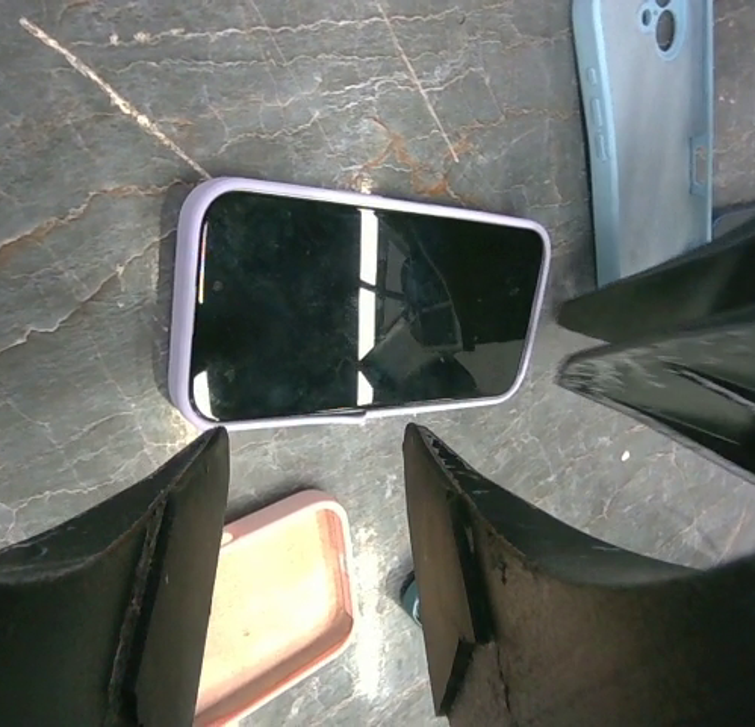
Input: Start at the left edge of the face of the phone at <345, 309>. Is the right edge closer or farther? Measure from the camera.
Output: farther
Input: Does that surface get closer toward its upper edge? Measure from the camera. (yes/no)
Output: yes
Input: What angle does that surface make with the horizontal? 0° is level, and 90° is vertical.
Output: 0°
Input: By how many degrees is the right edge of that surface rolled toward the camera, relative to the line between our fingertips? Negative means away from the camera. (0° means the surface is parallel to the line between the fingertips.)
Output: -32
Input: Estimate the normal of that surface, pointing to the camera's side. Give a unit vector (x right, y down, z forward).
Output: [0.60, 0.26, -0.76]
